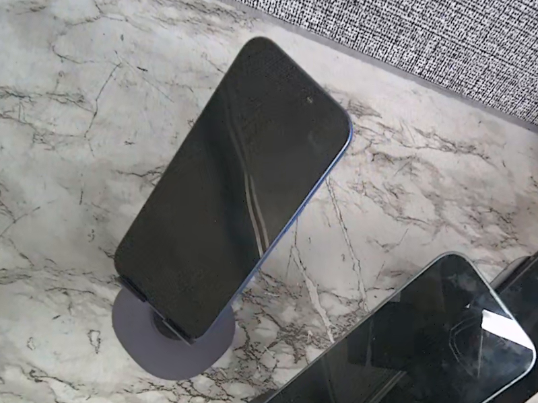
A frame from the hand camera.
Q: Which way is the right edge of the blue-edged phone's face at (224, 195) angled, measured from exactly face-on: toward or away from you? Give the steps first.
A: Normal (right, down, forward): [-0.24, -0.02, -0.97]
Result: Toward.
